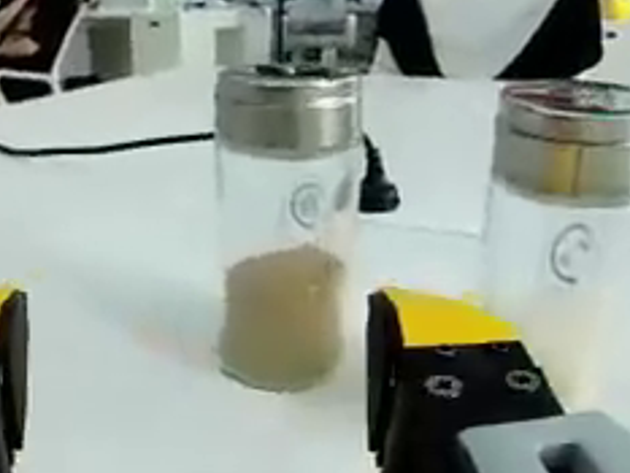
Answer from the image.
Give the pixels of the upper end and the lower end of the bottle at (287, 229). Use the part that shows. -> (280, 66) and (288, 390)
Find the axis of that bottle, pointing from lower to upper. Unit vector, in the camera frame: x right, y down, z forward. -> (-0.02, -0.91, -0.40)
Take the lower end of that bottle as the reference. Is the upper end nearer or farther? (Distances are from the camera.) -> Nearer.
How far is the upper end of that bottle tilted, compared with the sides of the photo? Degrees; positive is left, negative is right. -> 1
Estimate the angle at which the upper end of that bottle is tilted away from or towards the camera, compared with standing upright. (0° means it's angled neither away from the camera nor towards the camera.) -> Away from the camera by 1 degree.
